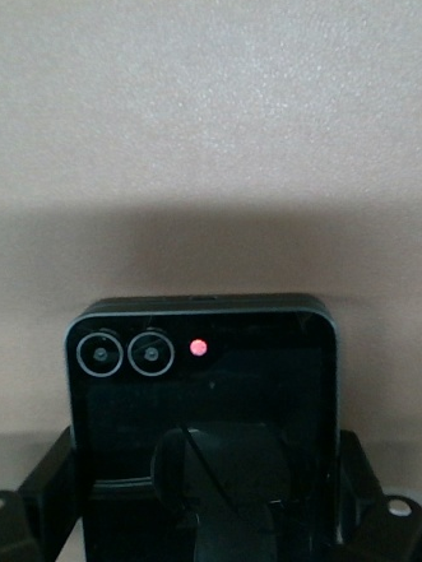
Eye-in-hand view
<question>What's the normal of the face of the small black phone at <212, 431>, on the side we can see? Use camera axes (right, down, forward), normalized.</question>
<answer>(-0.07, 0.20, -0.98)</answer>
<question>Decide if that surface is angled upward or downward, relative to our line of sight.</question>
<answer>Down</answer>
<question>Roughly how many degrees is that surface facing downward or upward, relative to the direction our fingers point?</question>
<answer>Down by 4°</answer>
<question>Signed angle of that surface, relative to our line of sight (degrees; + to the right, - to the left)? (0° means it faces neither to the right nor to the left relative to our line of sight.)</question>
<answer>-4</answer>
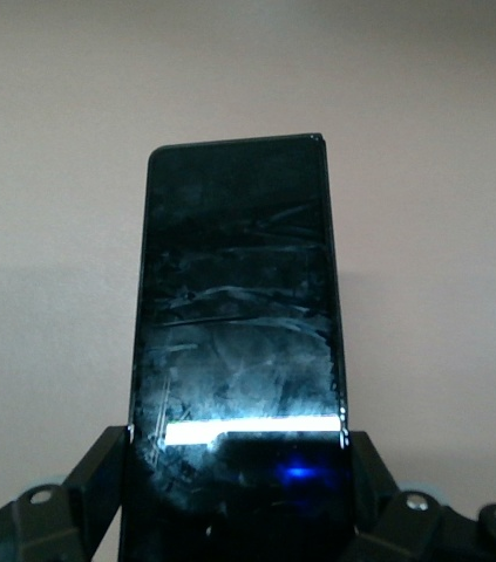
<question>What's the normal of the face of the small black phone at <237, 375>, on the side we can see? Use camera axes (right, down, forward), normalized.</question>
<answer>(-0.14, -0.32, -0.94)</answer>
